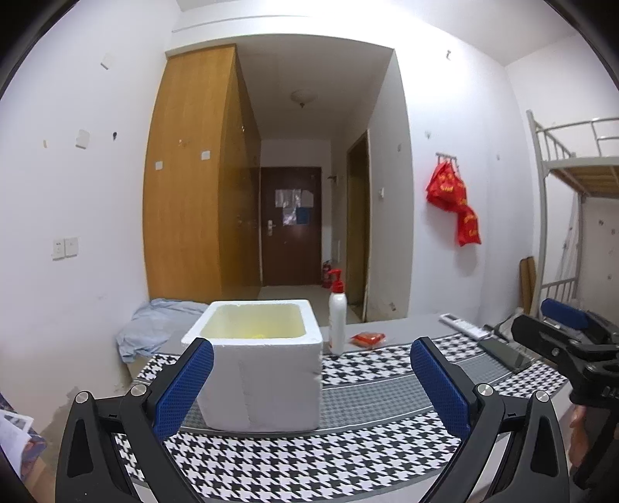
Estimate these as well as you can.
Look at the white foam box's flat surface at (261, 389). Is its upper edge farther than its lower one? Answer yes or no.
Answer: no
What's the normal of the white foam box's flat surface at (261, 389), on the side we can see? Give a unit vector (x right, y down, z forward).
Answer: [0.11, 0.10, -0.99]
